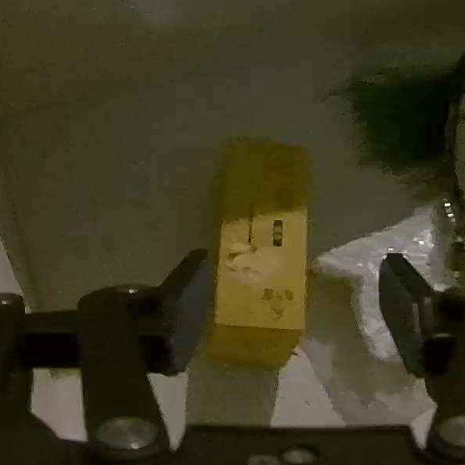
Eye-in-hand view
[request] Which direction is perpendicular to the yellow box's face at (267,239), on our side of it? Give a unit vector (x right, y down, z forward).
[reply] (0.14, -0.31, -0.94)
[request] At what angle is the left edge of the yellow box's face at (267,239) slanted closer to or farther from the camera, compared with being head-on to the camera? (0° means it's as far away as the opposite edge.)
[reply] 12° closer
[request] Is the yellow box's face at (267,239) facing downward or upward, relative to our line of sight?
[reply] up
